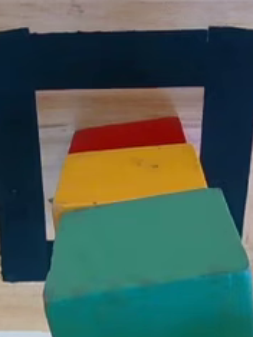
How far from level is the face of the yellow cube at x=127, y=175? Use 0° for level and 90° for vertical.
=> 88°
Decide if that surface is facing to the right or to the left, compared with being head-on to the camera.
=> Left
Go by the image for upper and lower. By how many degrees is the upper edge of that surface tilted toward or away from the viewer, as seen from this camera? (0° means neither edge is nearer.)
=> 67° away
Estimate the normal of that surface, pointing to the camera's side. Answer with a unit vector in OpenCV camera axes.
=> [-0.09, -0.92, -0.38]
